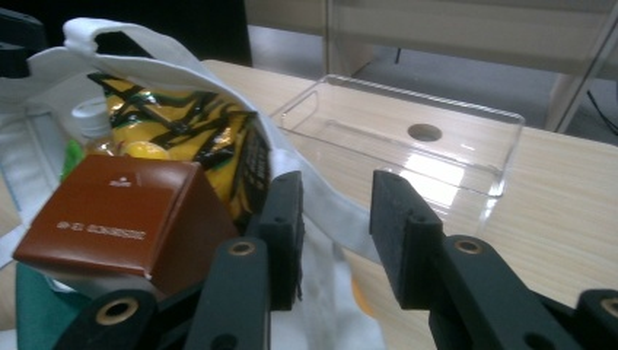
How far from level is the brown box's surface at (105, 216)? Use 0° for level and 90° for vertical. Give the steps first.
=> Normal (right, down, forward): x=-0.07, y=-0.61, z=-0.79
Up: x=-0.05, y=-0.76, z=-0.65
Result: 12 degrees
